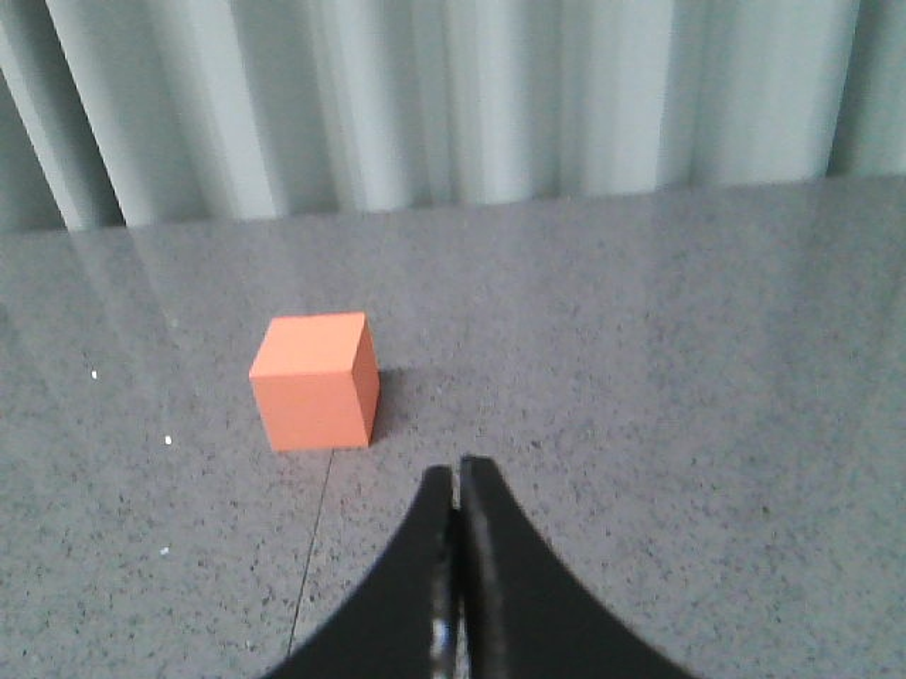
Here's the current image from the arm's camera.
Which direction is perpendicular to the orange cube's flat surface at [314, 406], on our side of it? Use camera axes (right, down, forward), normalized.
(0.00, 0.58, -0.81)
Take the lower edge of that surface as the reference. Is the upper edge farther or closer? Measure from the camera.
closer
